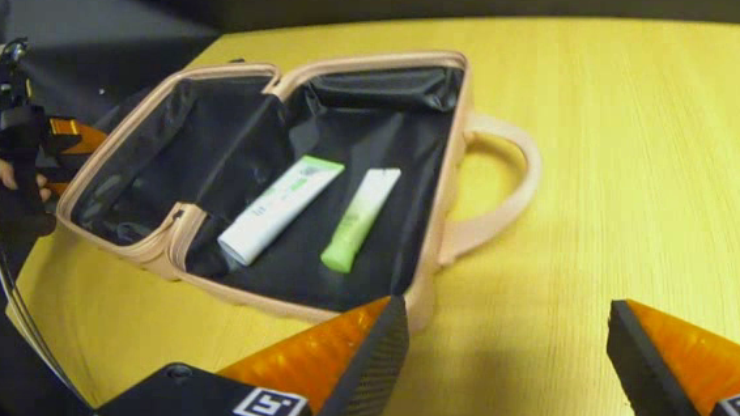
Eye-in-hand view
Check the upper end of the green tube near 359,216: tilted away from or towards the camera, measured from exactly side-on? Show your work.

Ends: upper 388,164; lower 331,269
Axis, lower to upper (right, down, forward): x=0.37, y=-0.77, z=0.52
Result: away

